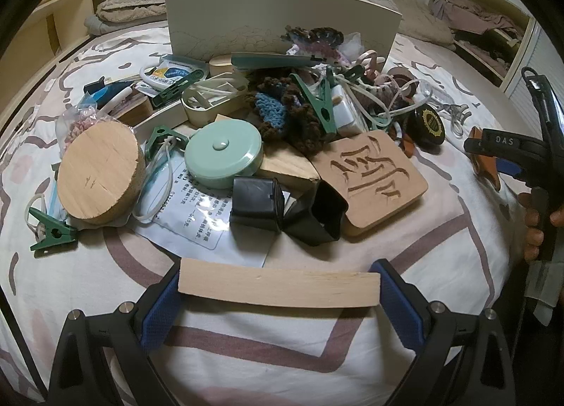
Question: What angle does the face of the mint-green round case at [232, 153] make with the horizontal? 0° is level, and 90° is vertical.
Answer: 6 degrees

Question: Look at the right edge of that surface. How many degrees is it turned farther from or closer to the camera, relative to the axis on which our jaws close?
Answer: 1 degree closer

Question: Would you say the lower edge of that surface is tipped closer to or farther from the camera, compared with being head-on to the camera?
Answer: closer

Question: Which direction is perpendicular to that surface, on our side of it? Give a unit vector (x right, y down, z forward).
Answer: x=0.01, y=-0.44, z=-0.90

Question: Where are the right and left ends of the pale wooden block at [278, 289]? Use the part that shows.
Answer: [380, 291] and [178, 273]

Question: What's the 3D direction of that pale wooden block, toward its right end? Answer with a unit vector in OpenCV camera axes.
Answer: x=0.99, y=0.11, z=0.04

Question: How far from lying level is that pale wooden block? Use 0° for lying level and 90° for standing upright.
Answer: 0 degrees

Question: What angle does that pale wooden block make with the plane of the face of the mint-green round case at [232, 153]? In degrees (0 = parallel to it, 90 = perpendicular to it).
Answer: 5 degrees

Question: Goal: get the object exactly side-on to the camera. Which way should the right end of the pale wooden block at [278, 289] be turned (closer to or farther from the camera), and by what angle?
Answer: turn it 5 degrees closer to the camera

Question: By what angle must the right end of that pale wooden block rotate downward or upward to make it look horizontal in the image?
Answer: turn it 5 degrees up

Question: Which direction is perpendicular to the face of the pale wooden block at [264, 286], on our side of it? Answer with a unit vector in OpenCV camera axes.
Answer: x=0.08, y=-0.35, z=-0.93

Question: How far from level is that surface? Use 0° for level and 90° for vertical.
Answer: 10 degrees

